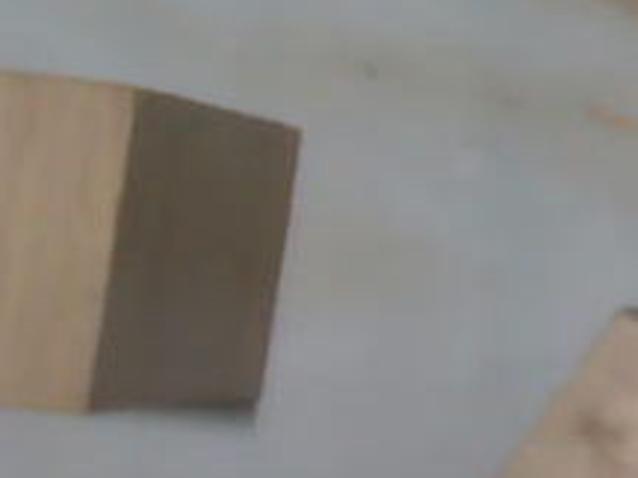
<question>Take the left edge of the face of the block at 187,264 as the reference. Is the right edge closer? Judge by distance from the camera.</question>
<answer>no</answer>
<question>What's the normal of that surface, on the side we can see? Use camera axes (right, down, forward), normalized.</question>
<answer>[0.88, 0.11, -0.45]</answer>
